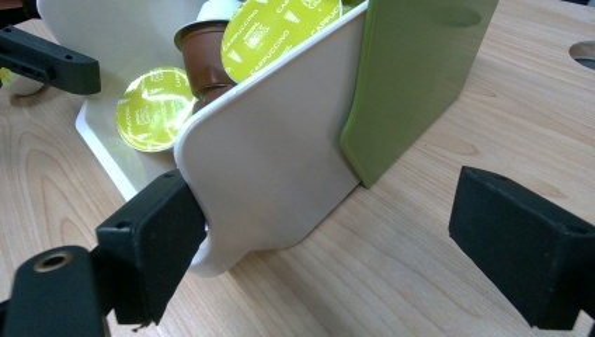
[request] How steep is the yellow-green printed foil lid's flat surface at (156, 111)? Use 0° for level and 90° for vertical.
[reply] 24 degrees
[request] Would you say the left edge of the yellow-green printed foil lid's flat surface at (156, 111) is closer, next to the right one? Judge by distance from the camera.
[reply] no
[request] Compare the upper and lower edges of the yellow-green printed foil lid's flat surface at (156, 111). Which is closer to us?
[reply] the lower edge
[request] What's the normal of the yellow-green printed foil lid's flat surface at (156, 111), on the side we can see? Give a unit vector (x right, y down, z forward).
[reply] x=-0.15, y=-0.26, z=-0.95
